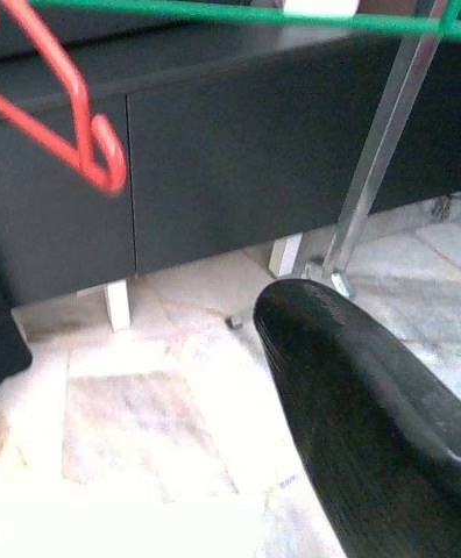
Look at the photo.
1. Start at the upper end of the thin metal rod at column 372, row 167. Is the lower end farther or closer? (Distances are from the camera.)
Farther
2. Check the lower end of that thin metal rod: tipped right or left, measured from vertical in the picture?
Left
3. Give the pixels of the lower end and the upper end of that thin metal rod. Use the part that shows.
column 329, row 278 and column 424, row 35
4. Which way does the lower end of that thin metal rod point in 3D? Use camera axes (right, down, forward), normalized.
[-0.12, 0.70, 0.70]
